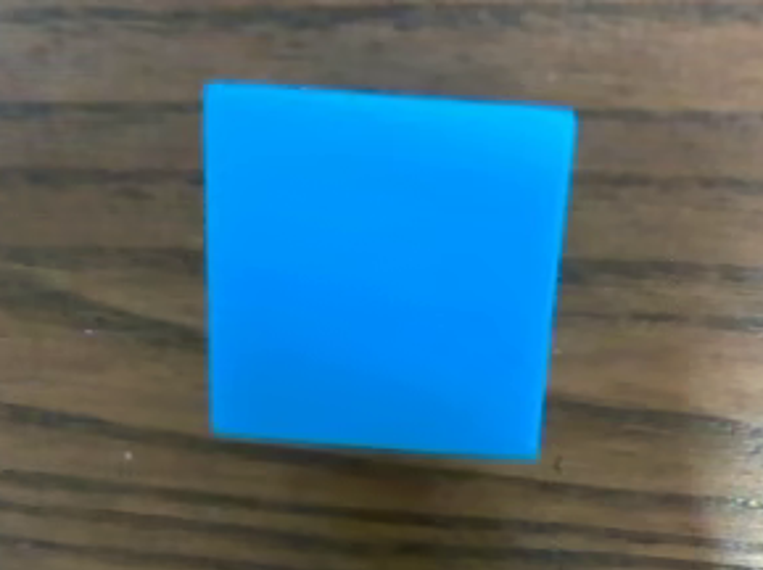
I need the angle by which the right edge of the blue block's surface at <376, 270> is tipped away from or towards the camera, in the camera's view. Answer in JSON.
{"direction": "towards", "degrees": 5}
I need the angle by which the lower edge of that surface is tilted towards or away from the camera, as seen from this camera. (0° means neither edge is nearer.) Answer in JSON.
{"direction": "away", "degrees": 6}
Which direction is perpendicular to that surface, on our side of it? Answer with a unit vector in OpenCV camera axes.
(-0.09, 0.12, -0.99)
